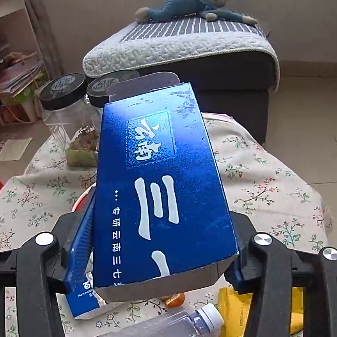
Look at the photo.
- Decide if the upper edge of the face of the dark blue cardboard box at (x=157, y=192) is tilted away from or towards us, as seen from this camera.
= away from us
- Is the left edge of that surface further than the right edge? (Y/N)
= Y
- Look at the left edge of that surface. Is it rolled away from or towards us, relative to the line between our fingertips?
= away from us
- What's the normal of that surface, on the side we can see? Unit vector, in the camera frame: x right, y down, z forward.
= x=-0.19, y=-0.54, z=-0.82
